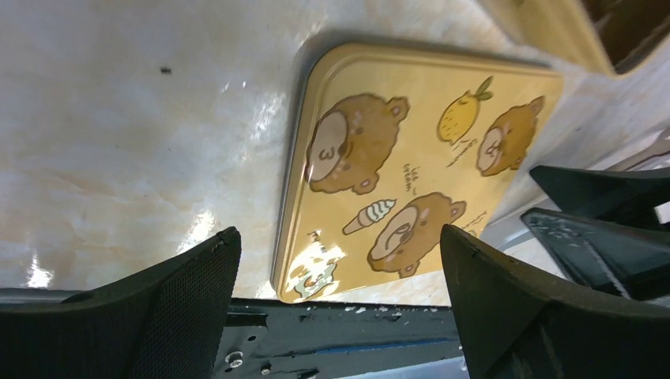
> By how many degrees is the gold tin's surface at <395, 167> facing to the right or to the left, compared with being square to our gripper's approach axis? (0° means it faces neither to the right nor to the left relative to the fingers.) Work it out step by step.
Normal (right, down, forward): (0.40, 0.61, -0.68)
Fingers: (0.01, -0.76, 0.65)
Result: 25° to the right
